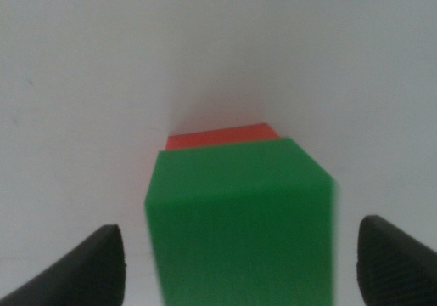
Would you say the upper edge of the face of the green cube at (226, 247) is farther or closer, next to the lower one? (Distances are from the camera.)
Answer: closer
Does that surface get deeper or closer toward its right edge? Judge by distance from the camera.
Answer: deeper
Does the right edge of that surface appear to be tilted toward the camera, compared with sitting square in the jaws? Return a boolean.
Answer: false
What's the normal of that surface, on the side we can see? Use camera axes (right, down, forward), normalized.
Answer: x=0.13, y=0.17, z=-0.98
